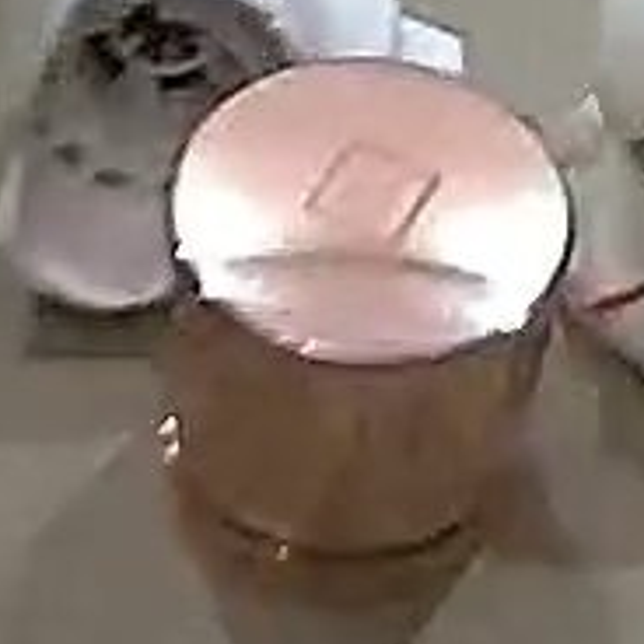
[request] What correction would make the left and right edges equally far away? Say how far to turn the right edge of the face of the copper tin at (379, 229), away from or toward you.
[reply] Turn it 7 degrees toward me.
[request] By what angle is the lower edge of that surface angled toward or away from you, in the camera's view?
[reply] 38 degrees toward.
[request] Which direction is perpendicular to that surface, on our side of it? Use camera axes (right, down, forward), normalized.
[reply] x=0.07, y=-0.58, z=-0.81
